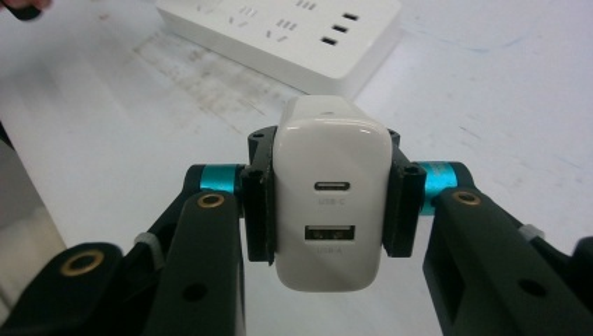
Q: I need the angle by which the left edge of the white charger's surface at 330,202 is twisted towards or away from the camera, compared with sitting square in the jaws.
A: 2° away
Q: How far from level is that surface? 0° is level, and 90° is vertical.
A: 45°
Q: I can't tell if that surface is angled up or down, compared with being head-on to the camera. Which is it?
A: down
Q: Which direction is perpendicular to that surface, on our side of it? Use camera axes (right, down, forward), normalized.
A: x=-0.03, y=0.28, z=-0.96
